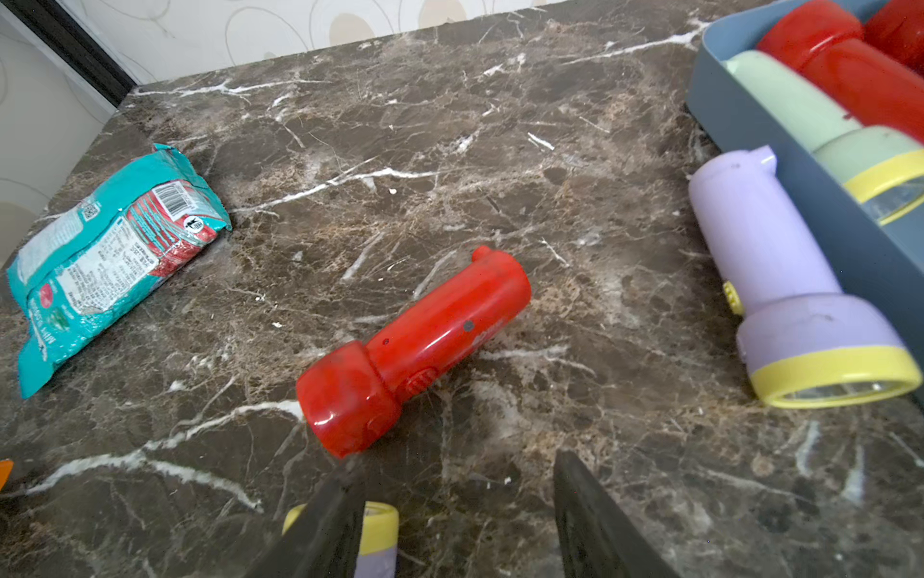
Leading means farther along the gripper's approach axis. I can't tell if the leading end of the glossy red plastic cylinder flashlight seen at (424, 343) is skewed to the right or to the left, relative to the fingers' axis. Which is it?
right
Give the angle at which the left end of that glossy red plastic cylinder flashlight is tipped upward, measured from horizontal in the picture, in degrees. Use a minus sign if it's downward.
-40
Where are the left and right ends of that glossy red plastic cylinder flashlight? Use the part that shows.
(314, 434) and (520, 264)
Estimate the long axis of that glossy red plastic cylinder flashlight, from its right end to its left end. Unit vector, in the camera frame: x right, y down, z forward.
[-0.77, 0.58, -0.27]
